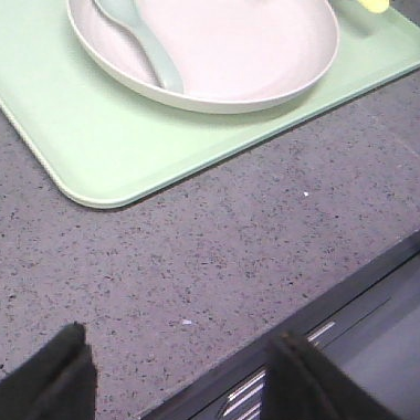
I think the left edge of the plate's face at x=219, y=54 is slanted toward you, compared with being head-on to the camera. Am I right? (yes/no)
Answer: Yes.
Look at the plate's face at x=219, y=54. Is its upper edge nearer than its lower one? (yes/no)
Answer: No.
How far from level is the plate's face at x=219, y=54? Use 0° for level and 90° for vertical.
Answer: 1°.
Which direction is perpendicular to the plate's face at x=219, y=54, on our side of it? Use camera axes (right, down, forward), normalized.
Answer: x=0.17, y=-0.60, z=-0.78
